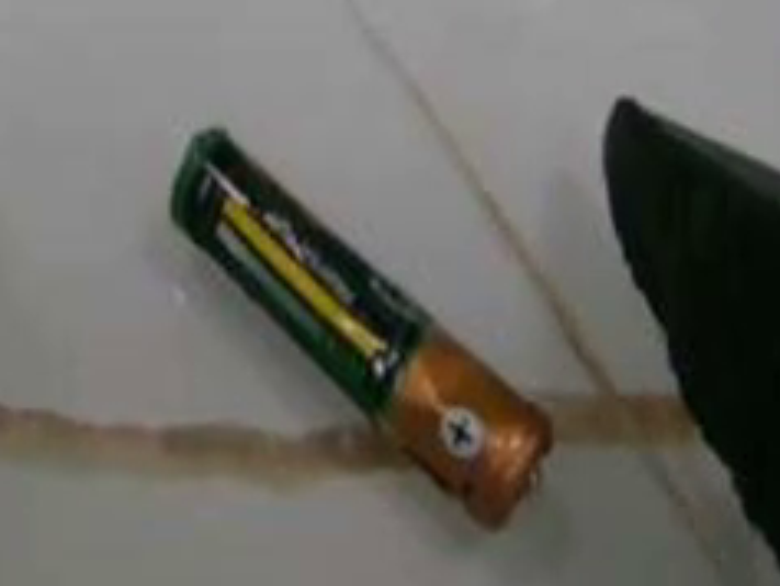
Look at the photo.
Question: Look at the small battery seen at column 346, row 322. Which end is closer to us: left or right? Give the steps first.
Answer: Ends: left column 178, row 168; right column 529, row 489
Axis, right to left (right, down, forward): [-0.82, -0.55, 0.12]
Result: the right end

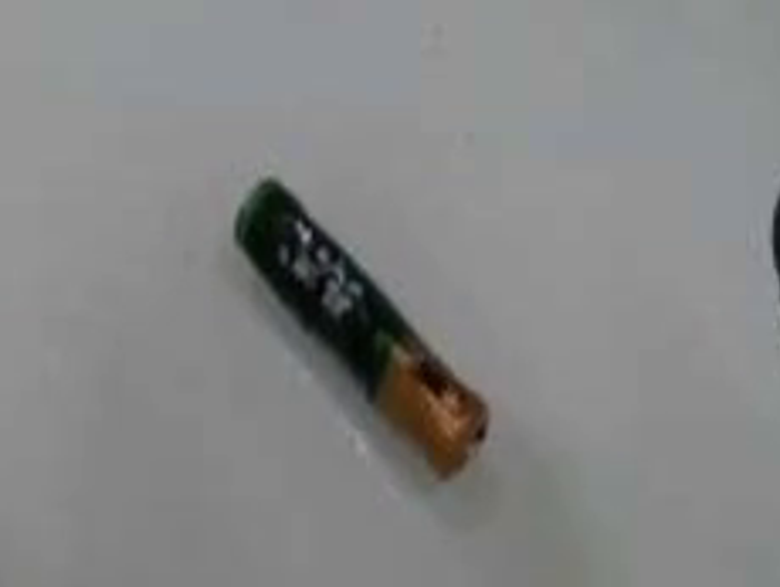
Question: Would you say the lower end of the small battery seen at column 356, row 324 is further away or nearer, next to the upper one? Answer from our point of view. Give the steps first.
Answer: Ends: lower column 471, row 452; upper column 245, row 201
Axis, upper to lower (right, down, forward): [0.74, 0.60, -0.30]
Result: nearer

